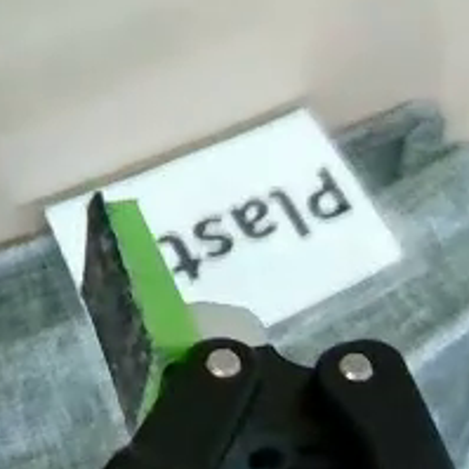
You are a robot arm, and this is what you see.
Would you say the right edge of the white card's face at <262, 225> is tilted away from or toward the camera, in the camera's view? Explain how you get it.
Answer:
Normal (right, down, forward): [0.13, -0.55, -0.83]
Result: away from the camera
